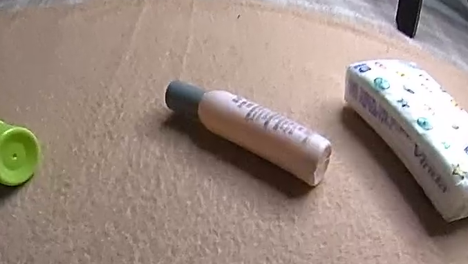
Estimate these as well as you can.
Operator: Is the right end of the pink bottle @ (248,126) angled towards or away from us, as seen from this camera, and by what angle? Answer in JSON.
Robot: {"direction": "towards", "degrees": 23}
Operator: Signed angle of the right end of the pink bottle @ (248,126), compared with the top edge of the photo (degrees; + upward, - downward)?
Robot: -27
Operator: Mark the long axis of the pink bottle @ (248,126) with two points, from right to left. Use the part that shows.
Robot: (326,172) and (166,89)
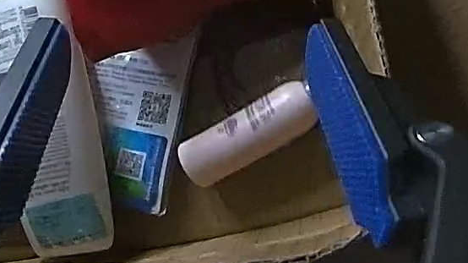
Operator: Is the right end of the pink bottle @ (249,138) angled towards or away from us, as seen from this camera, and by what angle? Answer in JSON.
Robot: {"direction": "towards", "degrees": 7}
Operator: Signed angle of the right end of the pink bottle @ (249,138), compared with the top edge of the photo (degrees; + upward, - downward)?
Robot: 26
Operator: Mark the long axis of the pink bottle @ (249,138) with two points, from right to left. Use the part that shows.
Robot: (315,103) and (182,169)
